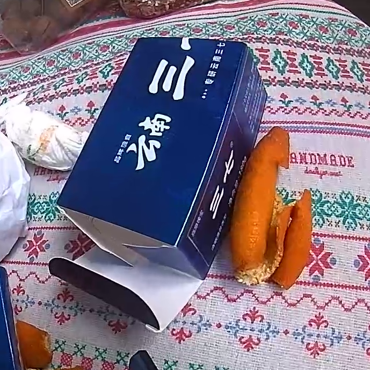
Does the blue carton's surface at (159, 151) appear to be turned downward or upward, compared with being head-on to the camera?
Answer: upward
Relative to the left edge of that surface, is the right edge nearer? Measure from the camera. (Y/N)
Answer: Y
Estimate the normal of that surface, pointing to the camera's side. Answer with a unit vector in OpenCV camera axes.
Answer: [-0.18, -0.47, -0.87]
